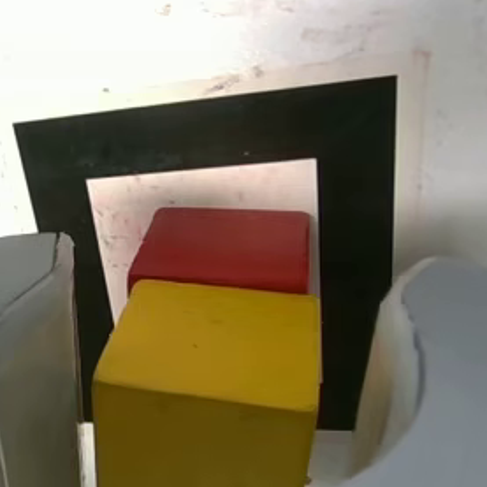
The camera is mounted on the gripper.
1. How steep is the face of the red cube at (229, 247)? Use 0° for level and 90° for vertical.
89 degrees
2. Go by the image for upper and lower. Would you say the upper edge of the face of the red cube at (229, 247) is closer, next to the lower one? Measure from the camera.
no
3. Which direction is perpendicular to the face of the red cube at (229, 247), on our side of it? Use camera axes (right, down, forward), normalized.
[0.02, -0.89, -0.46]
